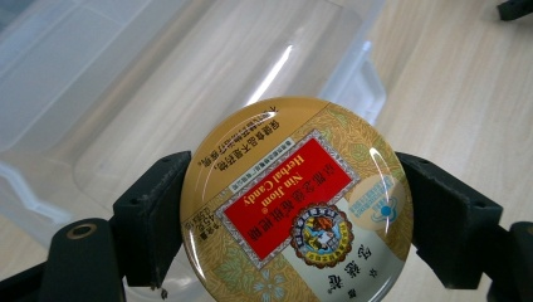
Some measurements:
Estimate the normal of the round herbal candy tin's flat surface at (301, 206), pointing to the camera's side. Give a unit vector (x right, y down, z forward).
[0.00, -0.20, -0.98]
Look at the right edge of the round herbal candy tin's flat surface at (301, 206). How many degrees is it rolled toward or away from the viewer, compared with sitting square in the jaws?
0°
